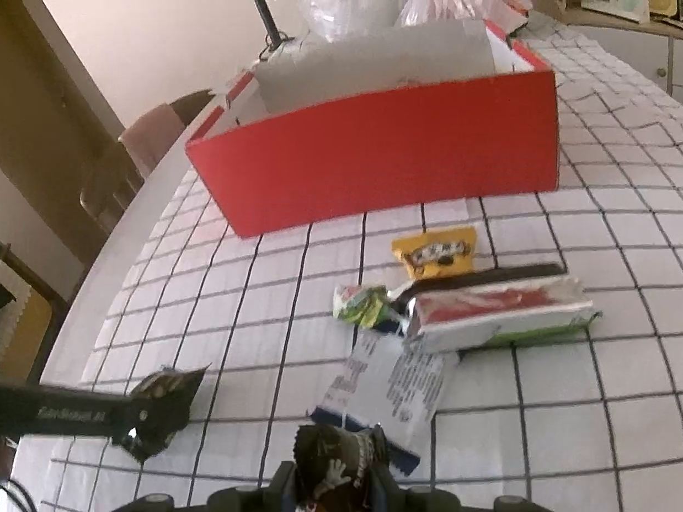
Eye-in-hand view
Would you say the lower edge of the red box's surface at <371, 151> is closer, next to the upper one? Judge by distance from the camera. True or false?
False.
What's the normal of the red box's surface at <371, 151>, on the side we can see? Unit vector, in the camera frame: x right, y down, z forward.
(-0.06, 0.74, -0.68)
